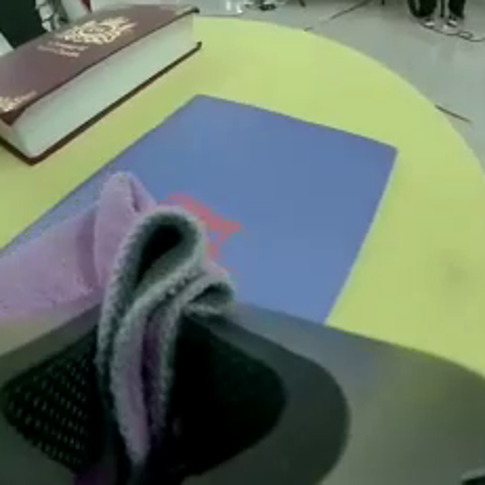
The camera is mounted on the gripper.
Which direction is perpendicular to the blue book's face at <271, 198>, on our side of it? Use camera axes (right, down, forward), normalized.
x=0.00, y=-0.55, z=-0.84
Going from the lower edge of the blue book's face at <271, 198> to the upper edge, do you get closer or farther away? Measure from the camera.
Farther away
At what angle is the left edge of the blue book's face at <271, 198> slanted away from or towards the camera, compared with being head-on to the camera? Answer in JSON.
{"direction": "towards", "degrees": 4}
